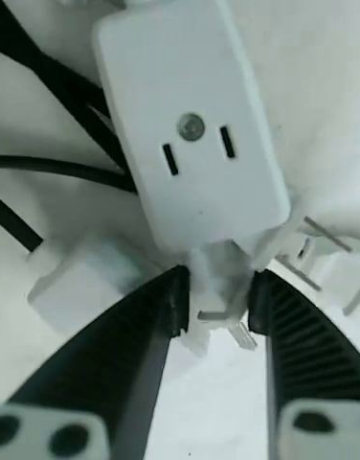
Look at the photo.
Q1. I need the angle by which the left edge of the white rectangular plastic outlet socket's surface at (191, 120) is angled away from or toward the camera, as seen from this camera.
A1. 5 degrees away from the camera

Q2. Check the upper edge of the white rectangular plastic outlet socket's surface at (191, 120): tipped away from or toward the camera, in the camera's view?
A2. toward the camera

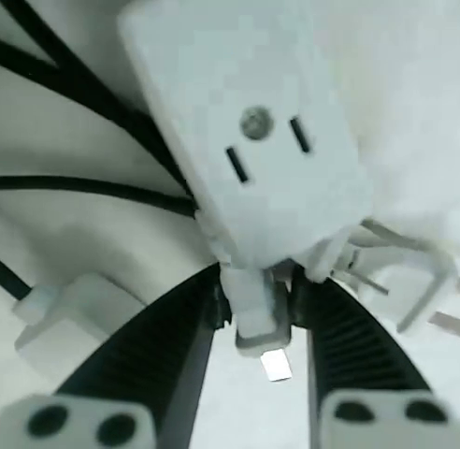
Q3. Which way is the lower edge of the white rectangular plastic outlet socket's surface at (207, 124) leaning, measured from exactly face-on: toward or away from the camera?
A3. away from the camera

